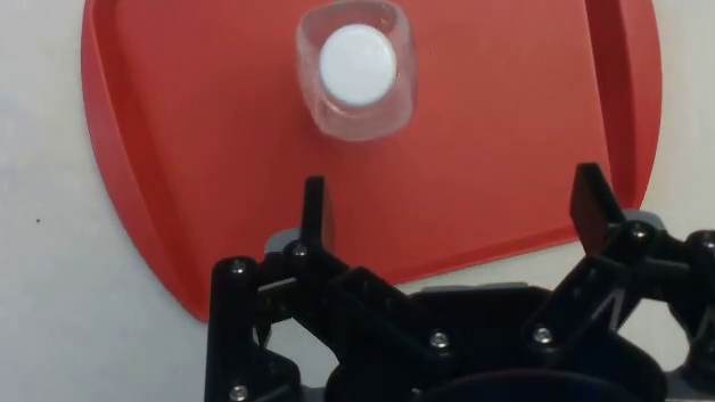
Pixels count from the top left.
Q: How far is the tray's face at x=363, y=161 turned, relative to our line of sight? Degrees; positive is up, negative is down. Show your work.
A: Normal (right, down, forward): (0.00, 0.15, -0.99)
Result: -5
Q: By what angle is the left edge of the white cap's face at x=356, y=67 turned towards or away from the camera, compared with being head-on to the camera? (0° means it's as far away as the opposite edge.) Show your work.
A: Normal (right, down, forward): (0.00, 0.28, -0.96)
Result: 0°
